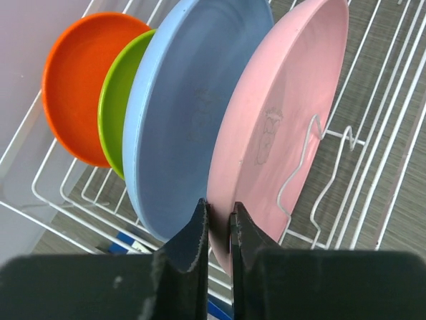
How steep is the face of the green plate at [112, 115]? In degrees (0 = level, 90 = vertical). 74 degrees
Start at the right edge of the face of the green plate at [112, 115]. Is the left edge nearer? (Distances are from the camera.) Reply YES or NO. YES
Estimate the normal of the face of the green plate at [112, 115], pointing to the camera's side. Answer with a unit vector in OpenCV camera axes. (0.80, 0.19, -0.57)
